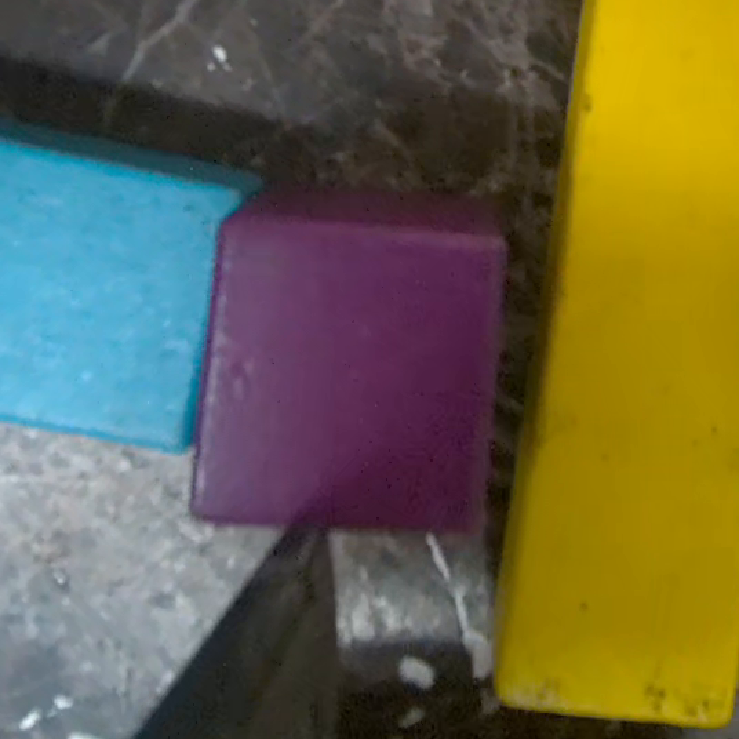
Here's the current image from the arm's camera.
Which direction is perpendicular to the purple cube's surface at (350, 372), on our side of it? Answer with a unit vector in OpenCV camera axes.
x=-0.06, y=0.32, z=-0.95

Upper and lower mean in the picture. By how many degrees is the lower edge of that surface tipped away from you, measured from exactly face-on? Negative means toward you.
19

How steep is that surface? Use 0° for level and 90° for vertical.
1 deg

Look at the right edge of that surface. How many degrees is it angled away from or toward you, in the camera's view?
5 deg toward me

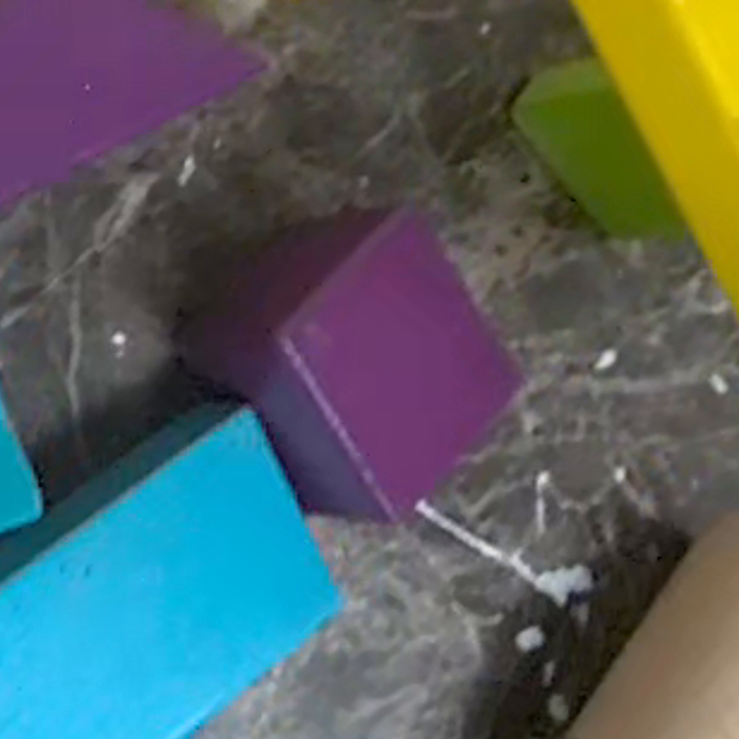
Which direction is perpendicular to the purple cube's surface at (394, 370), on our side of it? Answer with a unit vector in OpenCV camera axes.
x=0.57, y=-0.02, z=-0.82

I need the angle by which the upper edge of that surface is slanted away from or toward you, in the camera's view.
1 deg away from me

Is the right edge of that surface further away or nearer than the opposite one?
Further away

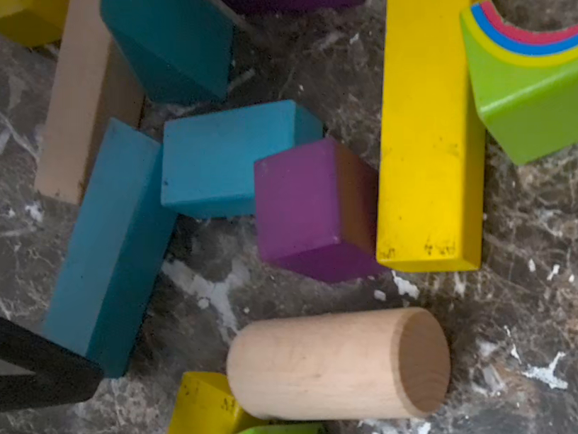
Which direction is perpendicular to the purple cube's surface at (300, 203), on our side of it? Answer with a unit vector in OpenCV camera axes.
x=-0.69, y=-0.27, z=-0.67

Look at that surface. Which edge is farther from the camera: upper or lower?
The upper edge

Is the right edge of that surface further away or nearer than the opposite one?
Nearer

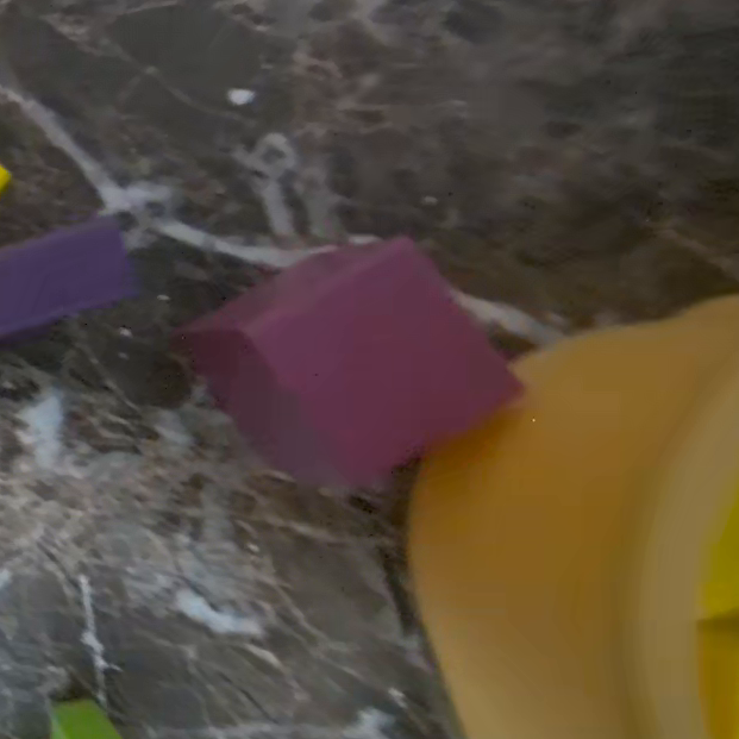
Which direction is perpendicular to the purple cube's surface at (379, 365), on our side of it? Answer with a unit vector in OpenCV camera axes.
x=0.47, y=-0.03, z=-0.88

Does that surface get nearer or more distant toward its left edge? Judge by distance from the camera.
Nearer

